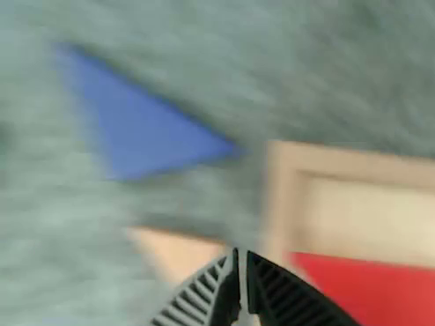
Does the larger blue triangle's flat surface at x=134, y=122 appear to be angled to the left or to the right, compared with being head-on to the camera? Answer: left
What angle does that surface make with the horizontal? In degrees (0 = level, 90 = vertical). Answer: 3°
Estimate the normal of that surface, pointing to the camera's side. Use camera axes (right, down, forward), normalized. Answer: (-0.15, 0.11, -0.98)
